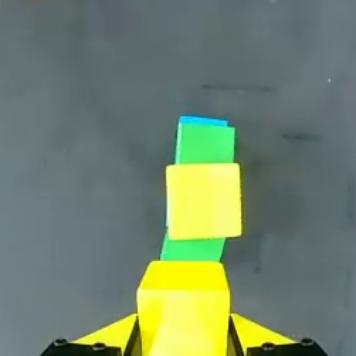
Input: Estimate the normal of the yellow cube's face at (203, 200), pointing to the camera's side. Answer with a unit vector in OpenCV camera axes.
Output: [0.01, -0.04, -1.00]
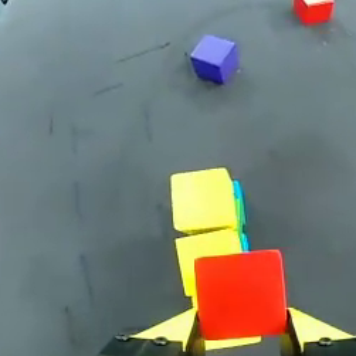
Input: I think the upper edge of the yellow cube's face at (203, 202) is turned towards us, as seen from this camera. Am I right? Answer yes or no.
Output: no
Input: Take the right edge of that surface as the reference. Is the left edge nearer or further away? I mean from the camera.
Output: further away
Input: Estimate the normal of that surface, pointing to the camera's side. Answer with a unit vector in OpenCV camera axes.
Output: [-0.28, -0.25, -0.93]
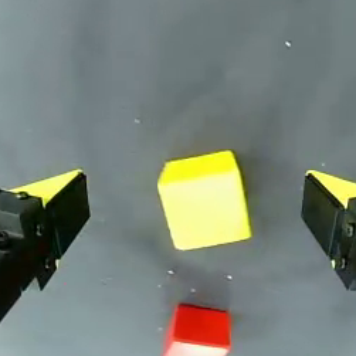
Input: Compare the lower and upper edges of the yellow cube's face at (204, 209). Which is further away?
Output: the lower edge
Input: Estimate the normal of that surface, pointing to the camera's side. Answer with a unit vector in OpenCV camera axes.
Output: [-0.13, 0.34, -0.93]
